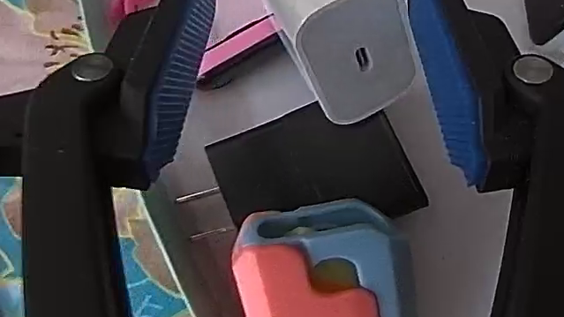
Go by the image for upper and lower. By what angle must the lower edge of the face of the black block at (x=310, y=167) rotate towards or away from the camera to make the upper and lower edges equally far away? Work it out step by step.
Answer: Normal (right, down, forward): (-0.13, -0.11, -0.99)
Result: Turn it away from the camera by 5°
